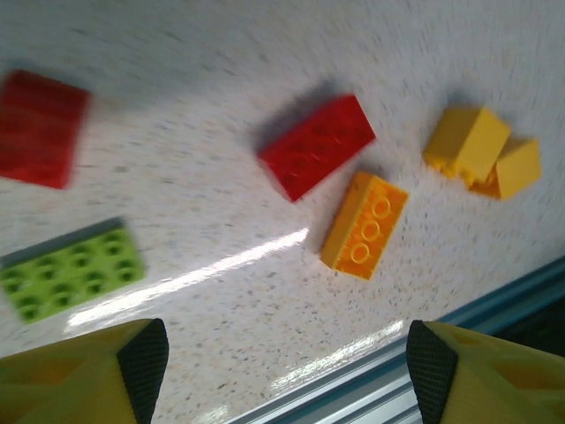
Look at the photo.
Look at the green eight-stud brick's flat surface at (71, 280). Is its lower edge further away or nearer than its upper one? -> Further away
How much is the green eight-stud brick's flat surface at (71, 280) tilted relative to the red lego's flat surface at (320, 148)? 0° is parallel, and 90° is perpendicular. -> 1°
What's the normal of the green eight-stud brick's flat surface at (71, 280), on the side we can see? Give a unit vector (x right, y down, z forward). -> (0.32, 0.20, -0.93)
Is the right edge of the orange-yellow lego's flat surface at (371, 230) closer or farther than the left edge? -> Farther
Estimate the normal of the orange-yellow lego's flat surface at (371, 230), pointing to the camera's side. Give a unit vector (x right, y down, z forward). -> (0.28, 0.22, -0.93)
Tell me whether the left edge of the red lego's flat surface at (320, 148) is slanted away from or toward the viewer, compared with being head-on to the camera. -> Toward
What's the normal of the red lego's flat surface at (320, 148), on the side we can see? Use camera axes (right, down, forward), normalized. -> (0.31, 0.22, -0.92)
